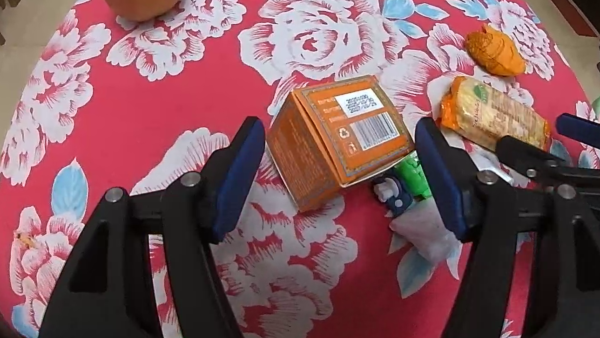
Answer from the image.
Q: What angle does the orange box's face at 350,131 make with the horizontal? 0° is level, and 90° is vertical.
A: 6 degrees
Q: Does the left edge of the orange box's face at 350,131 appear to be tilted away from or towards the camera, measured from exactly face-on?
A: towards
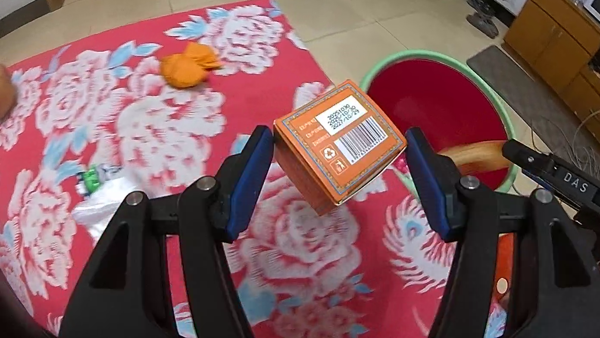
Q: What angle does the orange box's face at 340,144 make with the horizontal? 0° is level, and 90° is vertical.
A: 9 degrees
